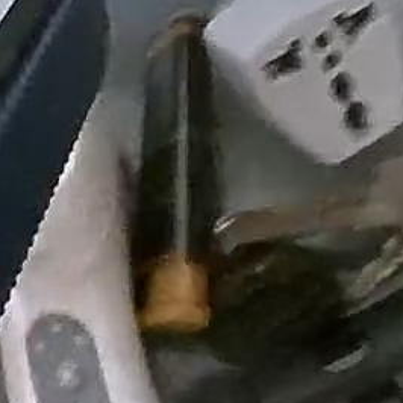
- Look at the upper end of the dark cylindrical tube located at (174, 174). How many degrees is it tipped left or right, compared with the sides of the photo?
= 1 degree right
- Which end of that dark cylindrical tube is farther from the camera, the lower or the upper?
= The upper end
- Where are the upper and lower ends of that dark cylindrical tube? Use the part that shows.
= (180, 13) and (172, 334)
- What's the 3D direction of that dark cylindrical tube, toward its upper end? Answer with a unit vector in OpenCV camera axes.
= x=0.02, y=-0.93, z=0.37
